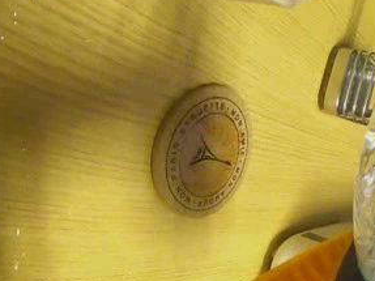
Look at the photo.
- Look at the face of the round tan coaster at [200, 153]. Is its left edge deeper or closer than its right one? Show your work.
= Normal (right, down, forward): [0.72, 0.17, -0.68]
Result: Closer.
